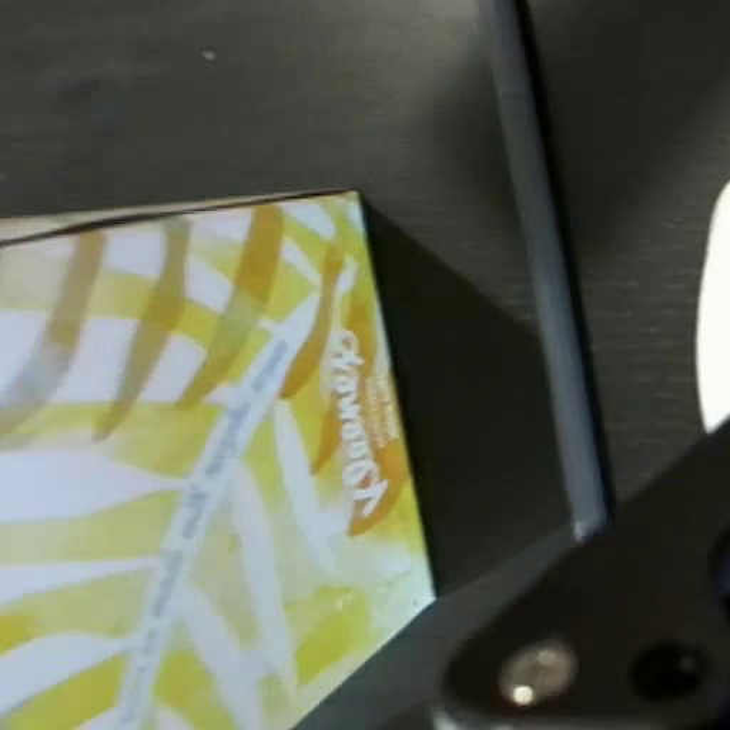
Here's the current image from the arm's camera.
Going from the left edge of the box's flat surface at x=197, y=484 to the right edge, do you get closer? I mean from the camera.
no
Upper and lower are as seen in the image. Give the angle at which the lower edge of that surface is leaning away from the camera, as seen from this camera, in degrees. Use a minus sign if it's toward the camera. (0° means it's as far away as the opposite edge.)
-2
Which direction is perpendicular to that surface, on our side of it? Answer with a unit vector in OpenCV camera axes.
[0.83, -0.06, -0.55]
